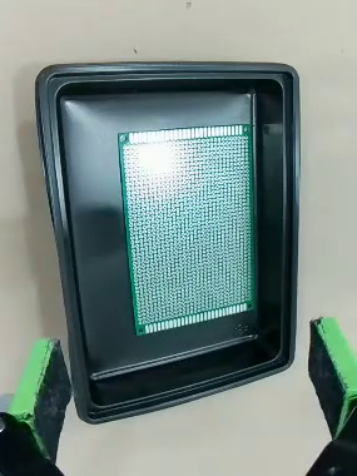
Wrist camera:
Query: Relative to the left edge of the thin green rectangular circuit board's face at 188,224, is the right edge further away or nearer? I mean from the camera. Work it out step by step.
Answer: Normal (right, down, forward): [0.35, 0.25, -0.90]
Result: further away
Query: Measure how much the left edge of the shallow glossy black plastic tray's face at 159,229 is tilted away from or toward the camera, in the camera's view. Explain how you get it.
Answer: Normal (right, down, forward): [0.36, 0.25, -0.90]
Result: 19° toward
